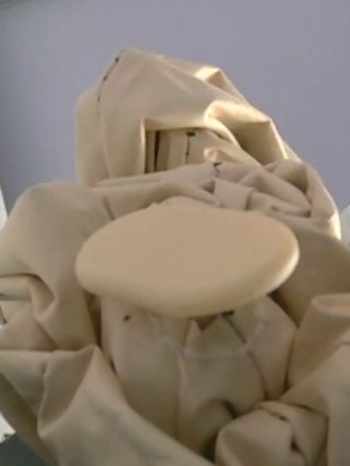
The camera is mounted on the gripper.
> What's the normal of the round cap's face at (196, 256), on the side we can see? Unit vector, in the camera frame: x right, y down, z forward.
(-0.09, -0.77, -0.63)
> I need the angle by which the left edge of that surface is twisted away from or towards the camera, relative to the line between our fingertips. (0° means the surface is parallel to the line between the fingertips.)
Away by 3°.
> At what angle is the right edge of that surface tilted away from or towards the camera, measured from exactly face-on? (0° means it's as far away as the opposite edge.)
Towards by 6°.
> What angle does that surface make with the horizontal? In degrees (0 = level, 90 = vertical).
78°.
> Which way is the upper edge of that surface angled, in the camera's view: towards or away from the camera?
Away.
